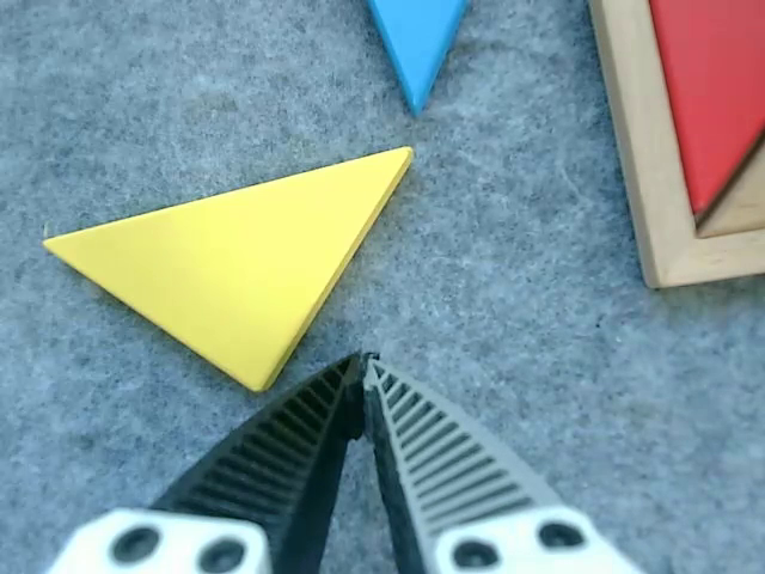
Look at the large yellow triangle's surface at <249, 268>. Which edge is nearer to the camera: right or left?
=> the right edge
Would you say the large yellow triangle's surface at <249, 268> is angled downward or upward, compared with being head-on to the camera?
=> upward
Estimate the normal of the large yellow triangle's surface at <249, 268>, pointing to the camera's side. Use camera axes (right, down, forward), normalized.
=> (-0.13, -0.10, -0.99)
